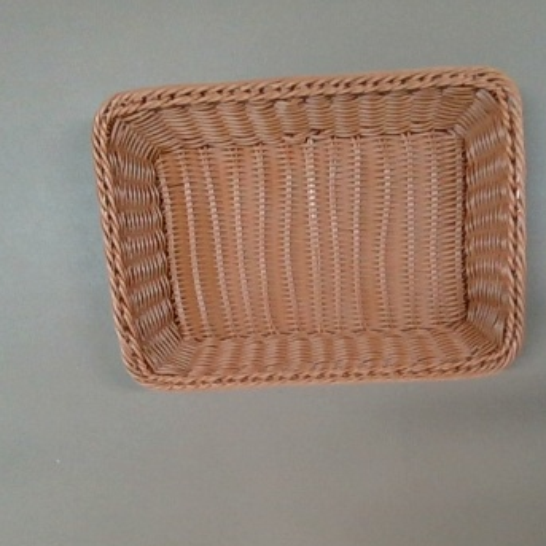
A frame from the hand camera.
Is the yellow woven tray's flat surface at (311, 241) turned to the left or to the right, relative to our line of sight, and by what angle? 3° left.
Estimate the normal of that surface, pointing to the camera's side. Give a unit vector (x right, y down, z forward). (-0.10, 0.05, -0.99)
